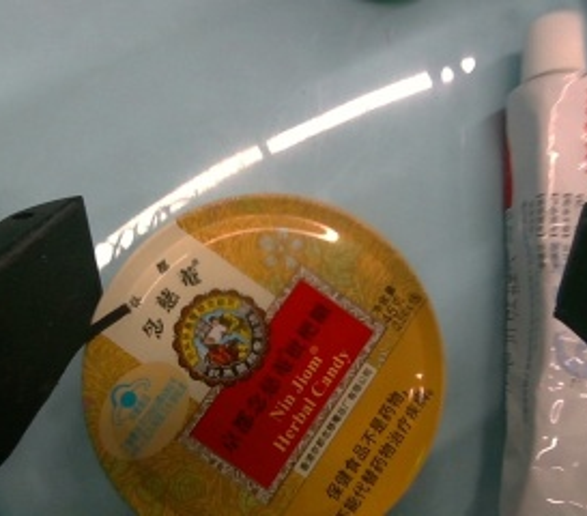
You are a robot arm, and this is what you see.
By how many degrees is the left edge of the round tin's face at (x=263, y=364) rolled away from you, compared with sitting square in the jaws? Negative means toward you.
-6
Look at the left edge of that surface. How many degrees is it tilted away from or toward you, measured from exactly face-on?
Toward by 2°.
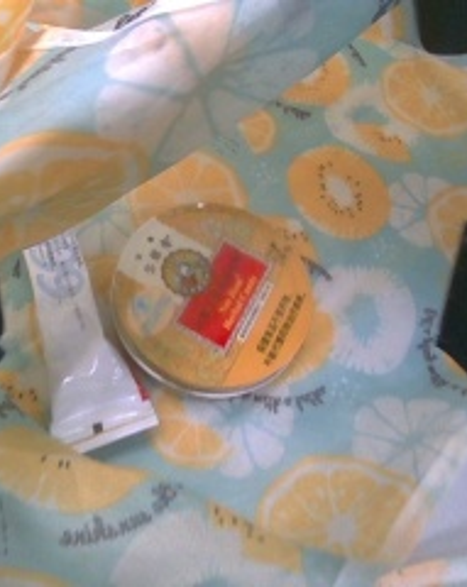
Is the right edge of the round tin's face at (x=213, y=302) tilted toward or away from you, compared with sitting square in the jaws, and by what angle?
Away by 8°.
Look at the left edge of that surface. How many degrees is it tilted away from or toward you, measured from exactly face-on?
Toward by 12°.
